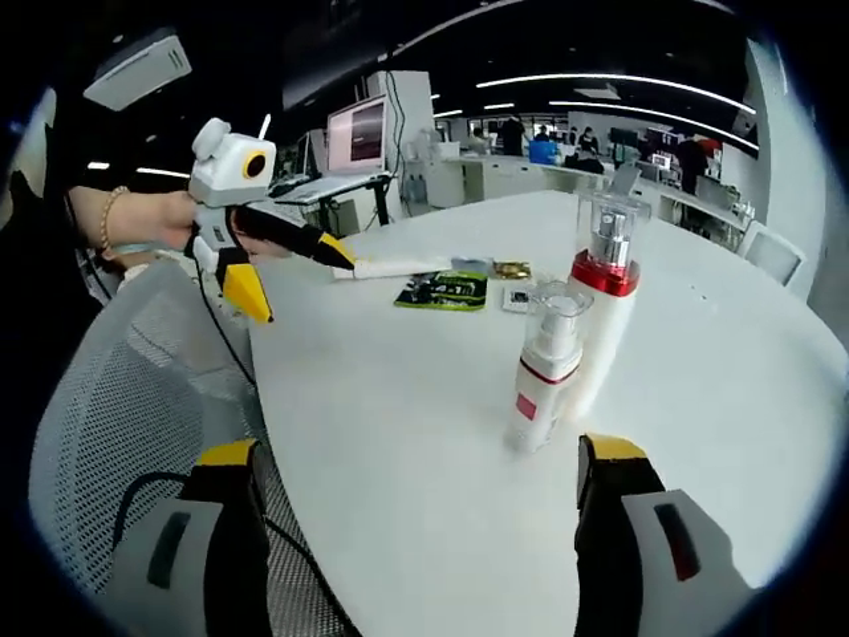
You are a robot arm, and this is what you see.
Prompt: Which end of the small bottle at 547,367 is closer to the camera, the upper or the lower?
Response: the upper end

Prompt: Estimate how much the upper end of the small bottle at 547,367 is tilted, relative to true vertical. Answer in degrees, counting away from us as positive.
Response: 6

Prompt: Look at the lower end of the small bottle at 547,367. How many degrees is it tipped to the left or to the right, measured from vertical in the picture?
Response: to the left by 12 deg

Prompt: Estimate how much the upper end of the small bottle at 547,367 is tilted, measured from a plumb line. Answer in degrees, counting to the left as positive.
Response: 3

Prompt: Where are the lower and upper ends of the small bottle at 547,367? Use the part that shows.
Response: 525,452 and 560,281

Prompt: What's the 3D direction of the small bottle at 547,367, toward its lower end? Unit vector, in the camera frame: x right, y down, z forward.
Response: [0.09, 0.88, 0.47]

